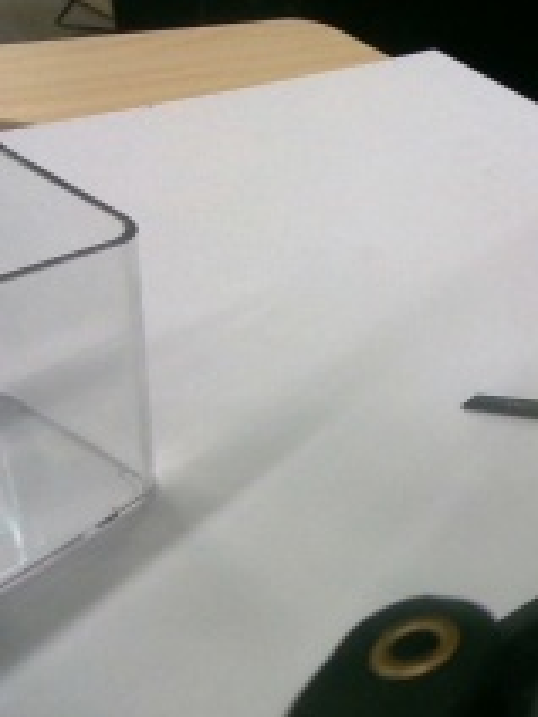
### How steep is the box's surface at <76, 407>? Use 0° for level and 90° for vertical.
89 deg.

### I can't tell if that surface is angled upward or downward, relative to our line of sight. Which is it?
Down.

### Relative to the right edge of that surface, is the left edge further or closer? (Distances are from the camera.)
Closer.

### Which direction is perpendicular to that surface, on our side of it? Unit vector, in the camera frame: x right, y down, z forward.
(0.70, 0.50, -0.51)

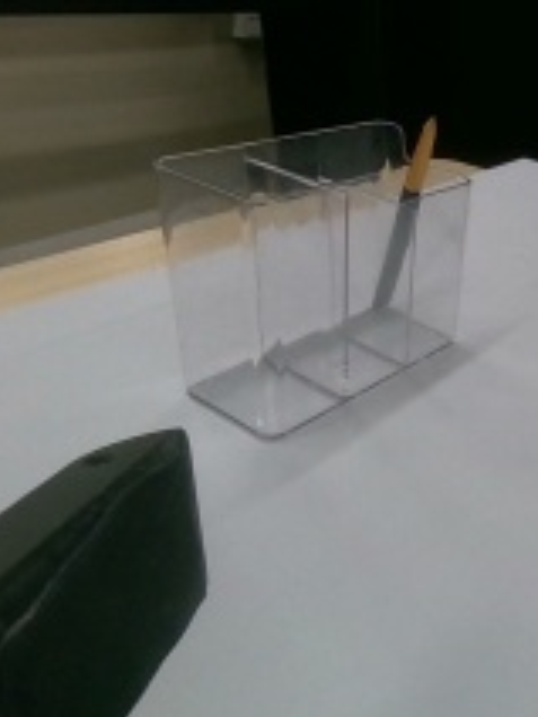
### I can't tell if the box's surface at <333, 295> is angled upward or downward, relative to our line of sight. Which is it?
Down.

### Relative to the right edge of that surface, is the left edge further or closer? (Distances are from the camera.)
Closer.

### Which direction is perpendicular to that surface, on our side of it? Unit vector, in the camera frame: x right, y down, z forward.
(0.63, 0.37, -0.68)

